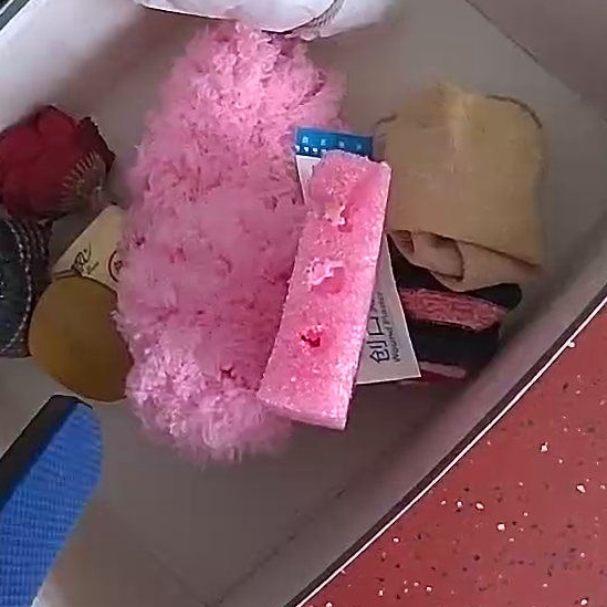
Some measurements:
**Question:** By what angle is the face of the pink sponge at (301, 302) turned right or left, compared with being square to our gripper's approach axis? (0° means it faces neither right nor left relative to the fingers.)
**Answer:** 8° right.

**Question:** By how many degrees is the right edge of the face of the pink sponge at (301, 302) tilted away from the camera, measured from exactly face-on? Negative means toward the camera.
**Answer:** 0

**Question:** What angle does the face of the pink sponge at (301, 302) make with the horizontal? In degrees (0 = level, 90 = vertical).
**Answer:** 16°.

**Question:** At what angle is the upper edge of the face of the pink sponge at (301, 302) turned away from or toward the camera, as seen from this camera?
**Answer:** 14° away.

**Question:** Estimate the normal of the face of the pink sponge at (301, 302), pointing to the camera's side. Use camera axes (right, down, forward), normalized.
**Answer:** (0.00, -0.25, -0.97)

